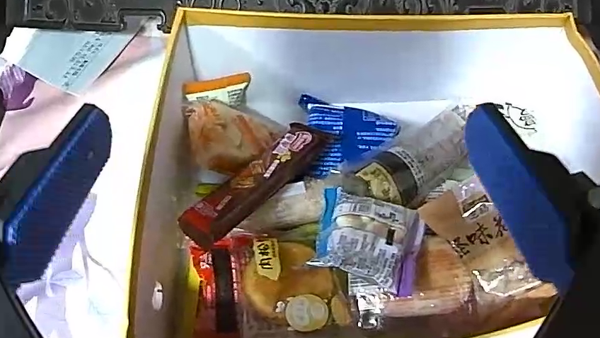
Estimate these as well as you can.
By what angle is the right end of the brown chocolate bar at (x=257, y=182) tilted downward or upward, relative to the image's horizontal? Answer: Upward by 40°.
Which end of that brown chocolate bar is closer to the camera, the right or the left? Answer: The left end.
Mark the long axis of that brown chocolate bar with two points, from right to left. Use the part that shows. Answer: (x=323, y=124) and (x=188, y=237)
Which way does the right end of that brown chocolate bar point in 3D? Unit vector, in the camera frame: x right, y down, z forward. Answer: (0.67, -0.63, 0.39)
